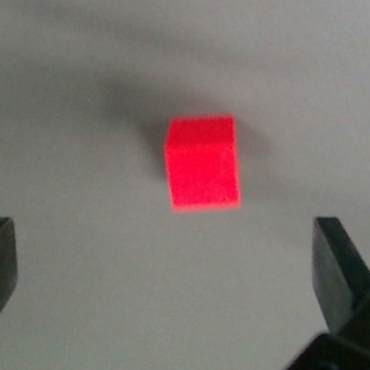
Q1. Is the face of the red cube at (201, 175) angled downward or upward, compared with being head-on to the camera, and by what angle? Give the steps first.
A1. Normal (right, down, forward): x=-0.04, y=0.51, z=-0.86
Result: downward by 30°

